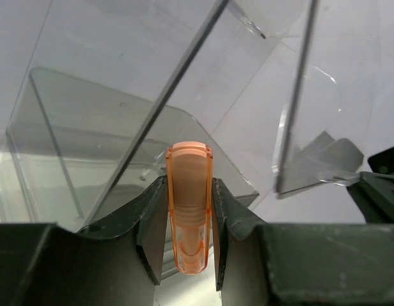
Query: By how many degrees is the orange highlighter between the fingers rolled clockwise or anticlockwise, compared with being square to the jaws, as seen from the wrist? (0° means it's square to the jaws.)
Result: 2 degrees clockwise
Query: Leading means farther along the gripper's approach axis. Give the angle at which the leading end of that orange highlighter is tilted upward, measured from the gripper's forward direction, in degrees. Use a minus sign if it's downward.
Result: 57
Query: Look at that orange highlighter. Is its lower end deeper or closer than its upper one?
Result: Deeper
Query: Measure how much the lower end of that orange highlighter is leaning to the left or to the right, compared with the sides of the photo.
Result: 1 degree left
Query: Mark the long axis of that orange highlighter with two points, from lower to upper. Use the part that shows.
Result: (190, 274) and (191, 141)
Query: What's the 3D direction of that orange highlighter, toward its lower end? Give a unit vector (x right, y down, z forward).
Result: x=-0.02, y=0.95, z=0.30
